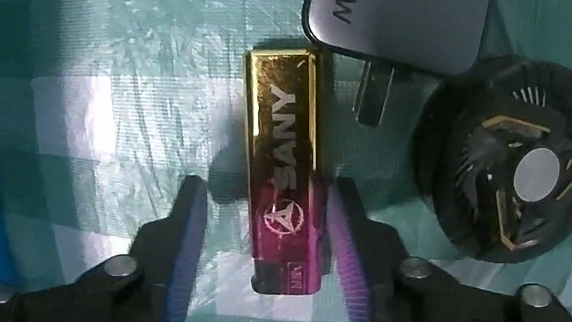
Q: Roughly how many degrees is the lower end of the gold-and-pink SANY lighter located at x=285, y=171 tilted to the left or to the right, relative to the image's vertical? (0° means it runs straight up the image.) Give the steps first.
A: Ends: lower x=294, y=295; upper x=275, y=46
Result: 4 degrees to the right
